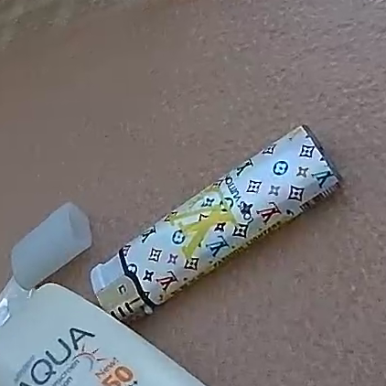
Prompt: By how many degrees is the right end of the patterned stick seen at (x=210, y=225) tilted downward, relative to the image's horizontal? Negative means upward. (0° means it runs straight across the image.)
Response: -35

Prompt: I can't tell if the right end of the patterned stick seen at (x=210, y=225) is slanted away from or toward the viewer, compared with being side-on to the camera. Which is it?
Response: toward

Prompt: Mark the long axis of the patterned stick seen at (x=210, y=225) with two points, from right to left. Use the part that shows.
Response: (x=324, y=149) and (x=99, y=304)

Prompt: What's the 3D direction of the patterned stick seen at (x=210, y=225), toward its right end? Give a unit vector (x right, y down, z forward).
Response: [0.79, -0.57, -0.24]

